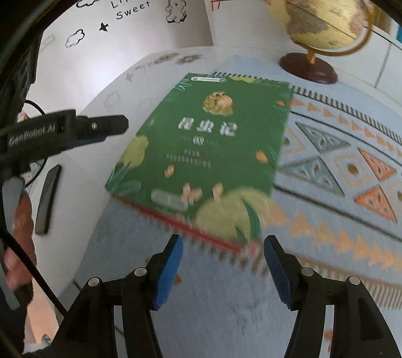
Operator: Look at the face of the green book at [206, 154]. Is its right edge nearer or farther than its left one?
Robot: Nearer.
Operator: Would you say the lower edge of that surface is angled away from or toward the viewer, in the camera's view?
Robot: Toward.
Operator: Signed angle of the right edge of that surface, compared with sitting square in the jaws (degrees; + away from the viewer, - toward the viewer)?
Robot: -7
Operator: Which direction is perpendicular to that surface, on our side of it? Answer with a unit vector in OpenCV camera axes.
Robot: (-0.23, -0.46, -0.86)
